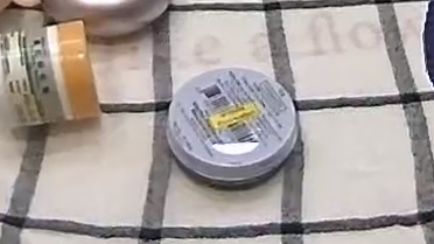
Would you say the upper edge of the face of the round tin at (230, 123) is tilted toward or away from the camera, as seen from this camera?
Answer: Away from the camera
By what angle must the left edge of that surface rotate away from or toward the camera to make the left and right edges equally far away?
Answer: Turn it away from the camera by 1 degree
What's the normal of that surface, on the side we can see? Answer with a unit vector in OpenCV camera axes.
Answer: [0.00, -0.57, -0.82]
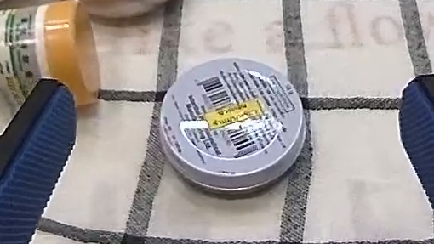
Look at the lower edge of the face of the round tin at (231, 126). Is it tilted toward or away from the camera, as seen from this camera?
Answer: Toward the camera
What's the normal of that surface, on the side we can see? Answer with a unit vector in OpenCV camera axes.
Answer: [-0.04, -0.51, -0.86]
